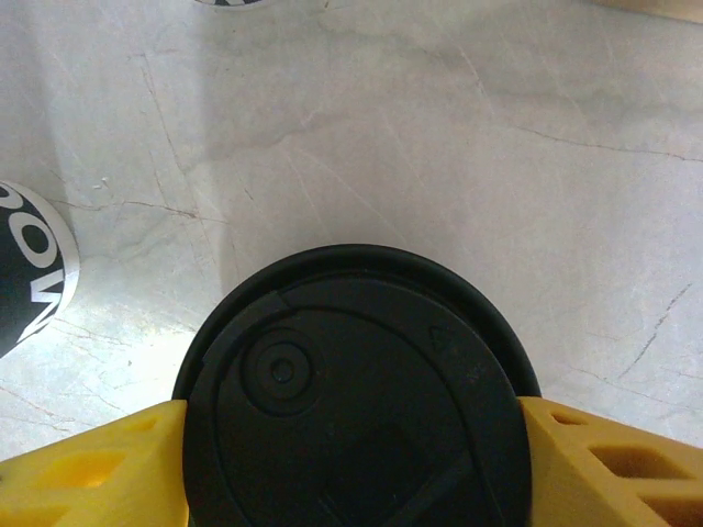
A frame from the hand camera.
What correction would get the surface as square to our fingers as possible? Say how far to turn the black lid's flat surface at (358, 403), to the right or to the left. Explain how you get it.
Normal (right, down, forward): [-0.08, -0.16, -0.98]
Fingers: [-0.01, -0.44, 0.90]
Result: Turn it to the right by 6 deg
